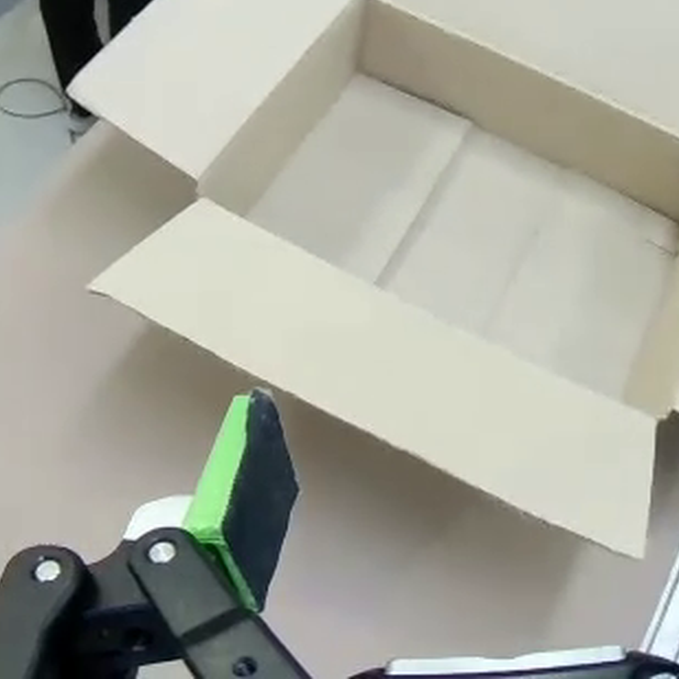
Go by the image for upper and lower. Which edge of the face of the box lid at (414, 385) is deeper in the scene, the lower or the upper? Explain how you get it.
Normal (right, down, forward): (0.30, -0.74, -0.60)
Result: Upper

